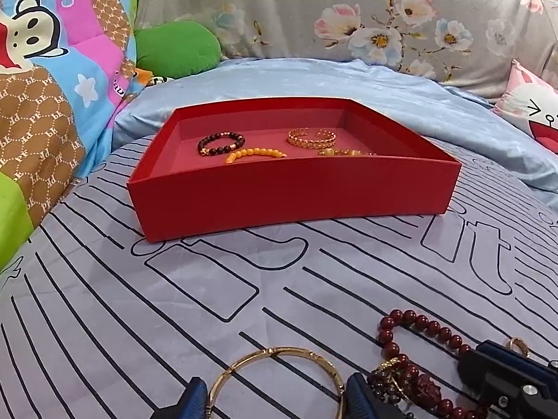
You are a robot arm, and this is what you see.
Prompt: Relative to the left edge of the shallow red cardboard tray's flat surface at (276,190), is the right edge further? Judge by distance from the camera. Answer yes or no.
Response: yes

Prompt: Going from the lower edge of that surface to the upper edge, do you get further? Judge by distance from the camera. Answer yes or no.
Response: no

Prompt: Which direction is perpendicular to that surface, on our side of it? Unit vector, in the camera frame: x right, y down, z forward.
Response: [0.18, 0.56, -0.81]

